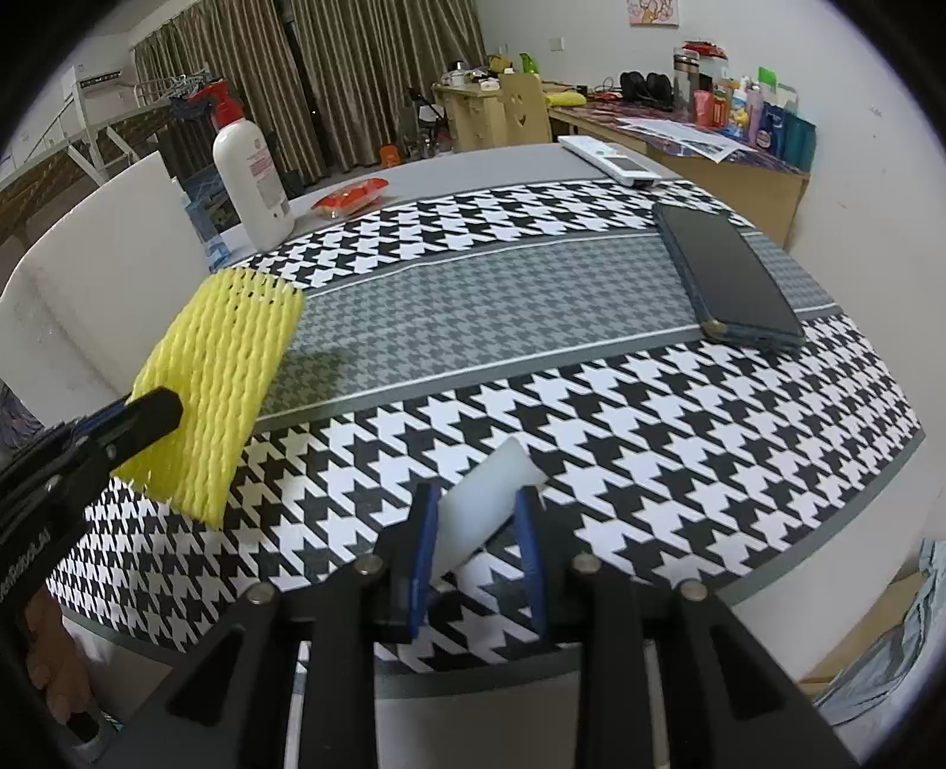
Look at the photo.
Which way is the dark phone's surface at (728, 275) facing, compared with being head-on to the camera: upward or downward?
up
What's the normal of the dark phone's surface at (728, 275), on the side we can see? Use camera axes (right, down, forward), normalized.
x=-0.13, y=-0.63, z=-0.77
